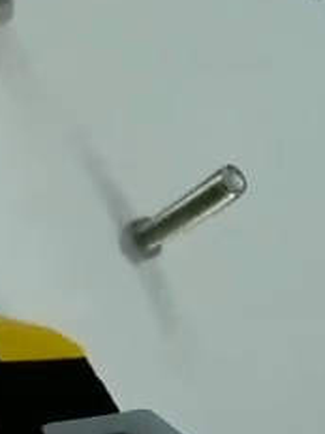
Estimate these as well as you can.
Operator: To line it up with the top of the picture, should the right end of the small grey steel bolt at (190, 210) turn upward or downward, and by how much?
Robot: Turn it 33 degrees downward
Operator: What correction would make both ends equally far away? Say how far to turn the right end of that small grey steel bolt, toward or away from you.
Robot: Turn it 52 degrees away from me
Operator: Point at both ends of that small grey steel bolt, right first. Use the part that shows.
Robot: (242, 174) and (135, 243)
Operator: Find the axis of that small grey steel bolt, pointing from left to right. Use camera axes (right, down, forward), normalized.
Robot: [0.50, -0.30, -0.81]
